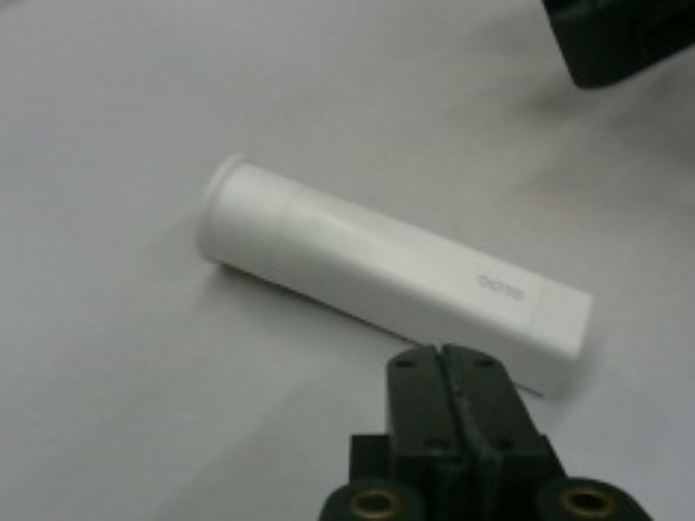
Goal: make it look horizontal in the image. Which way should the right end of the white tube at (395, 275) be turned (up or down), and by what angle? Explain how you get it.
Ends: right (584, 344); left (203, 205)
Result: turn it up by 20 degrees
